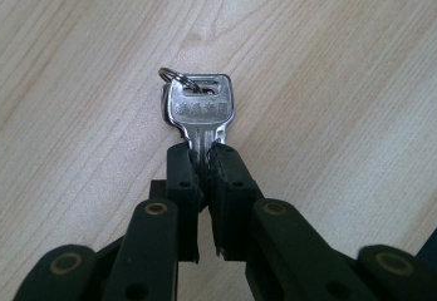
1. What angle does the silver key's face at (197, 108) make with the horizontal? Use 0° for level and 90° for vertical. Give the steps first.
Normal (right, down, forward): x=0.14, y=-0.06, z=-0.99
Up: x=0.12, y=-0.03, z=-0.99
Result: 2°
